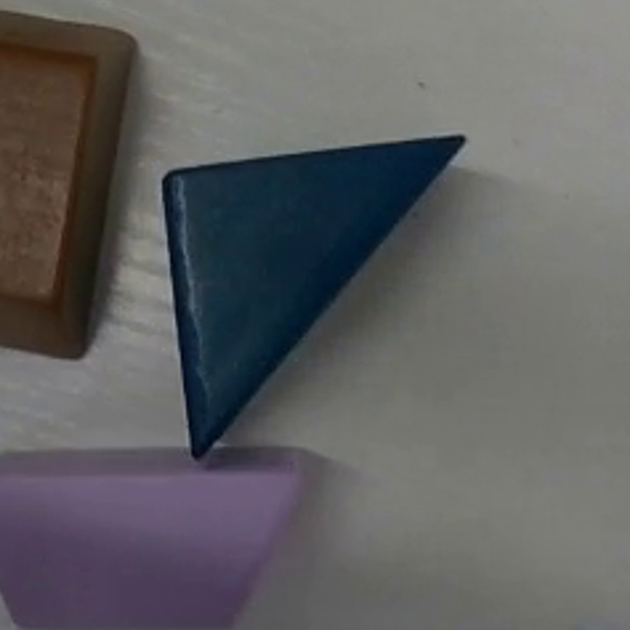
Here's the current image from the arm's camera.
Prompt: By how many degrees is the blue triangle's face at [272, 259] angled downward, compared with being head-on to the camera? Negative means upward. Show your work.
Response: Normal (right, down, forward): x=0.01, y=0.00, z=-1.00
Result: -3

